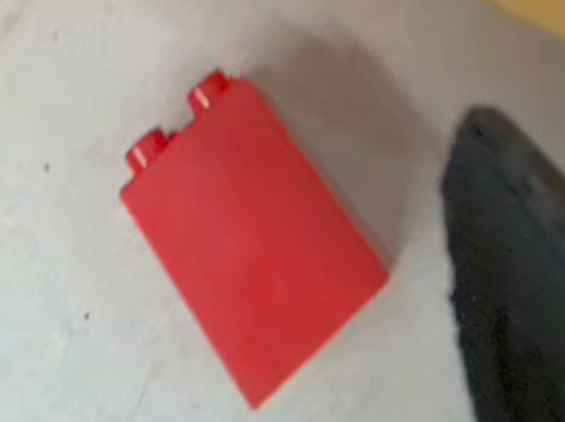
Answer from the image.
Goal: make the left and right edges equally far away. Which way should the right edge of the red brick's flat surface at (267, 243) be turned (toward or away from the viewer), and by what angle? turn it 8° away from the viewer
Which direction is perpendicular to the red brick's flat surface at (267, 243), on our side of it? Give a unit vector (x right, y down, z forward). [-0.12, 0.05, -0.99]
